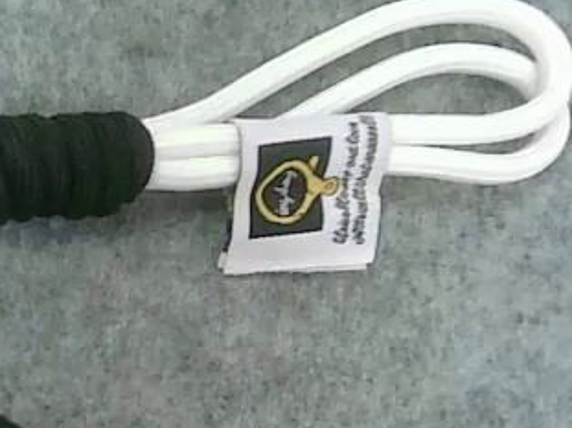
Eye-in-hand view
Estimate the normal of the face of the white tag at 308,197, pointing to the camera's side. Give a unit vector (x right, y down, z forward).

[0.41, 0.22, -0.88]

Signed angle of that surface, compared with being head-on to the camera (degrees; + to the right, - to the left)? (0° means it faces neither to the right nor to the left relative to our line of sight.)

26

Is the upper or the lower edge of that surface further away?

the lower edge

